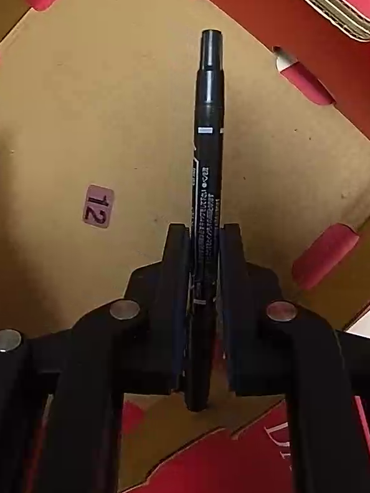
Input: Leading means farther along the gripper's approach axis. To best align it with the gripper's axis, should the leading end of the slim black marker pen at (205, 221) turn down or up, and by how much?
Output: turn it 74 degrees down
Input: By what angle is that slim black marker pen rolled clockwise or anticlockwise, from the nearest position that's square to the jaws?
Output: 1 degree clockwise
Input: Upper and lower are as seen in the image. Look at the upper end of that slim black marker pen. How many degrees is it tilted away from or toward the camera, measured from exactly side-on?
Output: 14 degrees toward the camera
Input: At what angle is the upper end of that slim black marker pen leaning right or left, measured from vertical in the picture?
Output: 2 degrees right
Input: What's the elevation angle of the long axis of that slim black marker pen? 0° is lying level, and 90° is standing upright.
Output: 7 degrees
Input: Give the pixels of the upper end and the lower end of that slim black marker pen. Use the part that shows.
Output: (210, 30) and (200, 410)
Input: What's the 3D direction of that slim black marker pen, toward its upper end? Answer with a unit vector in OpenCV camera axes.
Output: x=0.02, y=-0.97, z=-0.26
